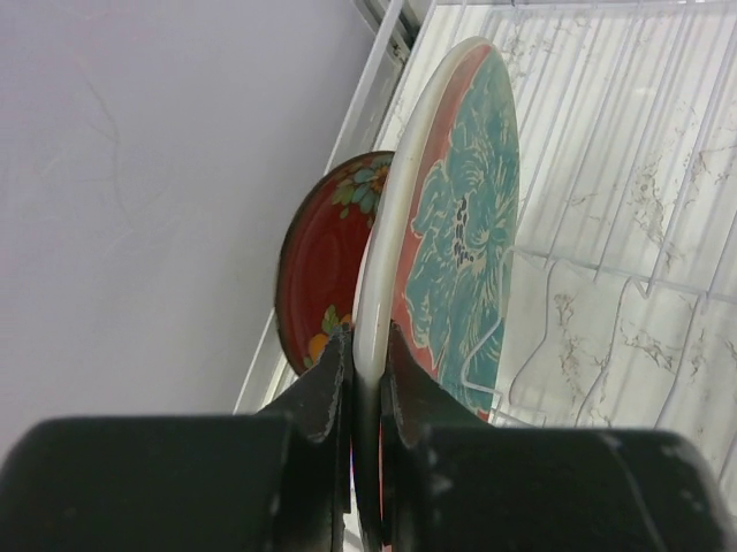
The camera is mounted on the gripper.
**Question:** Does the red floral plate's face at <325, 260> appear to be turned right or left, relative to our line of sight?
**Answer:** Right

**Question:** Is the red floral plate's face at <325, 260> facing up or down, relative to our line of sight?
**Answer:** Down

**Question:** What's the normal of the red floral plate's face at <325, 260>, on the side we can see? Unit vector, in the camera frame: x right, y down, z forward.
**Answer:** (0.78, 0.21, -0.59)

